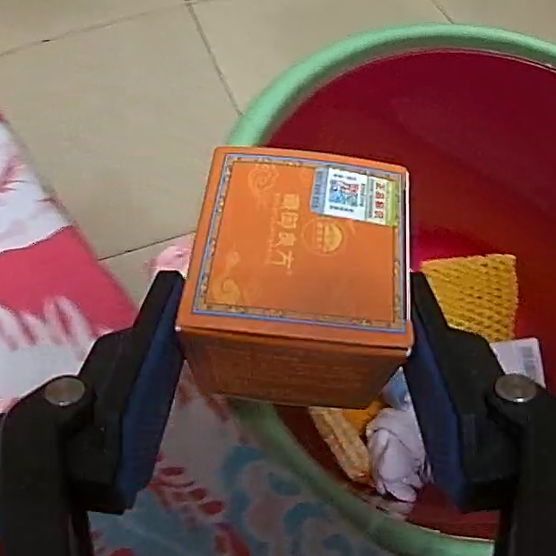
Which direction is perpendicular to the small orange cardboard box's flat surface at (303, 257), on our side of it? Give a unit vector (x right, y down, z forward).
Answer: [0.03, -0.41, -0.91]
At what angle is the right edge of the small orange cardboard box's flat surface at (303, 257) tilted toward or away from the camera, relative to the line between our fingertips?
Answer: away by 3 deg
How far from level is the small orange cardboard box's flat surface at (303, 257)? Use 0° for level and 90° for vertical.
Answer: 1 deg
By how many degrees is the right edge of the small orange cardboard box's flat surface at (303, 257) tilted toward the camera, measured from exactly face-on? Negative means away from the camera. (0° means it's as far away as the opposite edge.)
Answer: -4
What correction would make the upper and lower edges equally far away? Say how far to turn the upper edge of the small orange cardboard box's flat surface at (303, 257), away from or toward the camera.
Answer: turn it toward the camera by 26 deg
